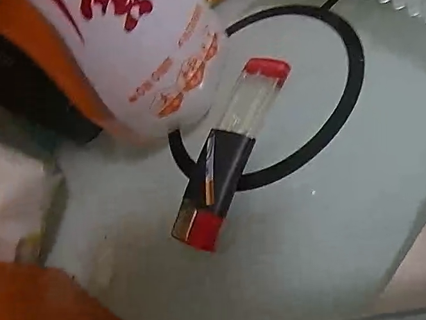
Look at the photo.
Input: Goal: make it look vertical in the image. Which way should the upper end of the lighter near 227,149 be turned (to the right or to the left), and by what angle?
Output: turn it left by 24 degrees
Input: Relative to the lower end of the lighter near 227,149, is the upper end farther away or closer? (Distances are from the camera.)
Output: farther away
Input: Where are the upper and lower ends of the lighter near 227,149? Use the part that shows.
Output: 275,57 and 191,246
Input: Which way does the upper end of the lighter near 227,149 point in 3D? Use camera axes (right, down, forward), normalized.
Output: [0.37, -0.88, 0.29]
